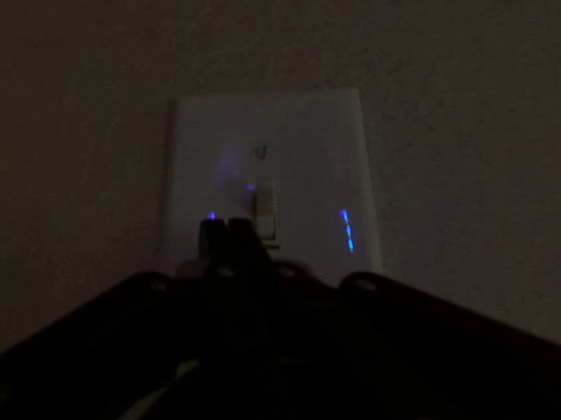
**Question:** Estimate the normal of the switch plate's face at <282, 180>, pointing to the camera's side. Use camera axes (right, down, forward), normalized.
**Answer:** [0.05, -0.41, -0.91]

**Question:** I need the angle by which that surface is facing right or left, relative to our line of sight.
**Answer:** 3 degrees right

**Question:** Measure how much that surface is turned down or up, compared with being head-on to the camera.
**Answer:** 28 degrees up

